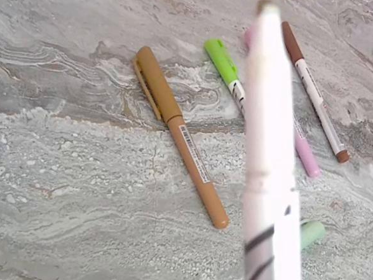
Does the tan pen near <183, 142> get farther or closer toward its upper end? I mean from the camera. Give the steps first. Ends: upper <138, 49>; lower <224, 228>
Axis, lower to upper (right, down, forward): (-0.42, -0.83, 0.36)
Result: Farther
